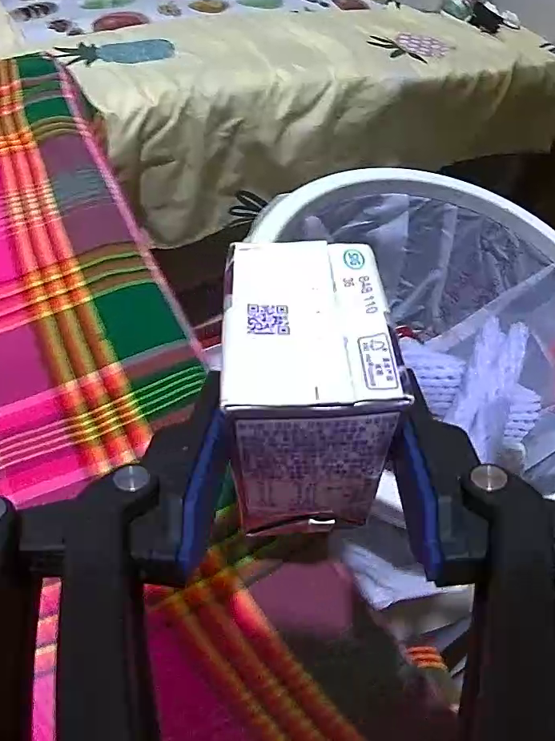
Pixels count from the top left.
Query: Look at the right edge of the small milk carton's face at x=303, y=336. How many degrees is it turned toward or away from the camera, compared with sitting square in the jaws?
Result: Away by 2 deg
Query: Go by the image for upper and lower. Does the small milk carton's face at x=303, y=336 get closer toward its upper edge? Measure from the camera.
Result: No
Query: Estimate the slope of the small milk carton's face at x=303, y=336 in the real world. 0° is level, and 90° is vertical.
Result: 9 deg
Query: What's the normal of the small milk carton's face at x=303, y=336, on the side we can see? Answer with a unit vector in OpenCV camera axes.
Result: [0.00, -0.51, -0.86]
